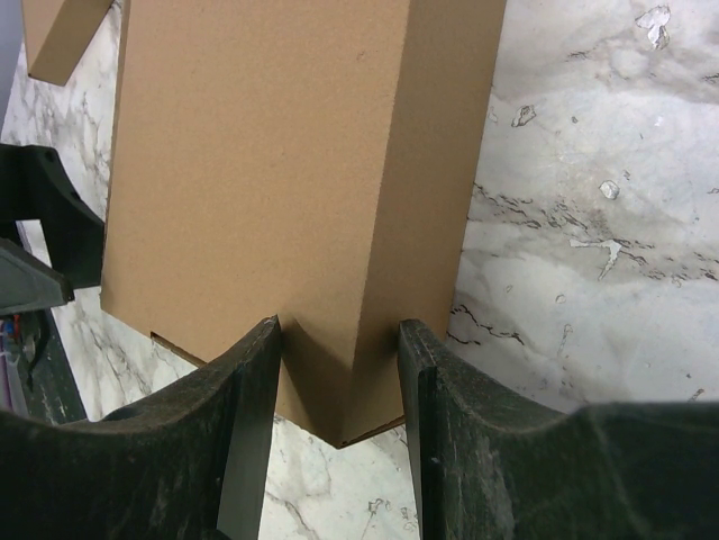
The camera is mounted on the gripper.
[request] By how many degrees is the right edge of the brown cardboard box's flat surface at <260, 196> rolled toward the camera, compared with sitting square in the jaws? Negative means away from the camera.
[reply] 39
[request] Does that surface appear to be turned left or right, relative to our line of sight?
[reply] left
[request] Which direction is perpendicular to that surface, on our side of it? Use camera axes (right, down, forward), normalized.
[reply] x=-0.61, y=-0.02, z=-0.79
